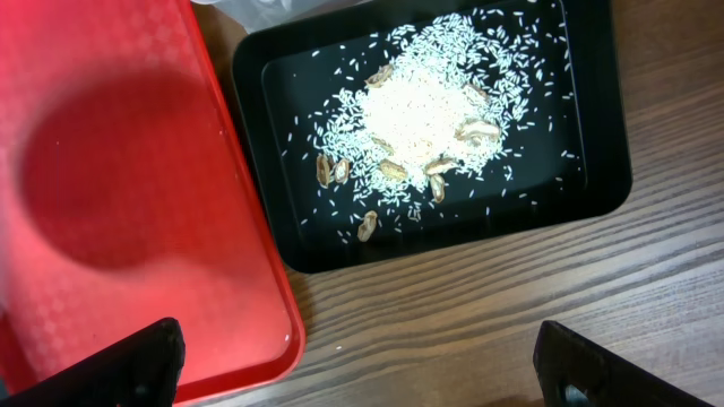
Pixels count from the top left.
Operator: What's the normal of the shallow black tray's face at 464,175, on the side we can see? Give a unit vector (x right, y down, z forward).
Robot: (-0.05, 0.15, -0.99)
